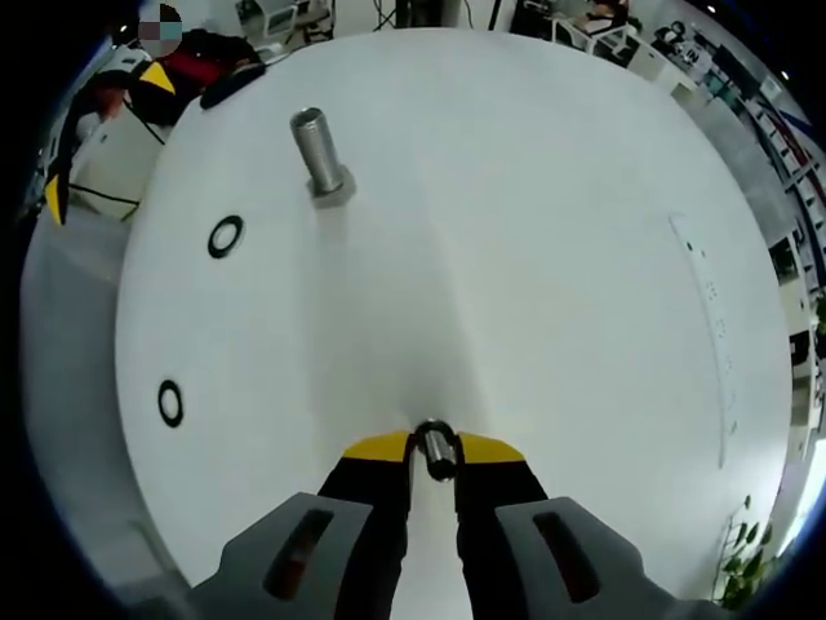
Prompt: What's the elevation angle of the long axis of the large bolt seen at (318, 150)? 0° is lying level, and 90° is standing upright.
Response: 88 degrees.

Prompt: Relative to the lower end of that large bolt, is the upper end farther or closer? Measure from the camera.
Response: Closer.

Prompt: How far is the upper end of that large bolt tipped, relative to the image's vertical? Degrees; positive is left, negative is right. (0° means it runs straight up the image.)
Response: 21

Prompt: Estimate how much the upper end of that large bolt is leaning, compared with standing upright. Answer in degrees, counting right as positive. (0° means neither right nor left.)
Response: -1

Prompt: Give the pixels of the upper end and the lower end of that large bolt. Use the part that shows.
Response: (303, 109) and (334, 192)

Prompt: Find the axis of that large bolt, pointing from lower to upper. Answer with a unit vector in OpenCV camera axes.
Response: x=-0.03, y=-0.30, z=-0.95

